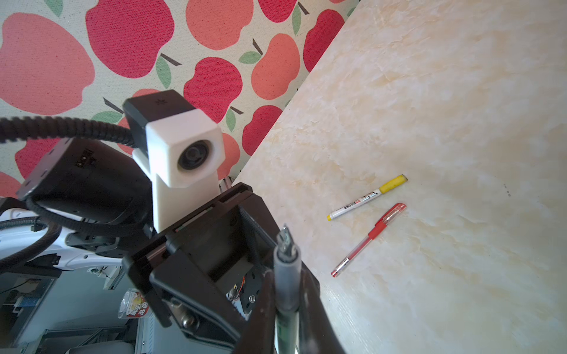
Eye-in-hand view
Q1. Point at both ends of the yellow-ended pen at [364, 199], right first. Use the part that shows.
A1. [406, 177] and [327, 218]

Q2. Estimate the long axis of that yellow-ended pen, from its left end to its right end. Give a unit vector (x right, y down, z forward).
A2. [0.74, -0.49, -0.46]

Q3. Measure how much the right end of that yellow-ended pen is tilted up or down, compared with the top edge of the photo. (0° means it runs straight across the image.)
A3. 28 degrees up.

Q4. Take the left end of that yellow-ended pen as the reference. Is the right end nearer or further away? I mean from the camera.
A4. Nearer.

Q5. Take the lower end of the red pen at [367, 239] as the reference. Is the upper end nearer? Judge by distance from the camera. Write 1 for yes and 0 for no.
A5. 1

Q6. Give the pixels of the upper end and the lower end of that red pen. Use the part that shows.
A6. [402, 202] and [332, 275]

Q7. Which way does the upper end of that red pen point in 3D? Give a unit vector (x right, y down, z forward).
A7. [0.63, -0.74, -0.23]

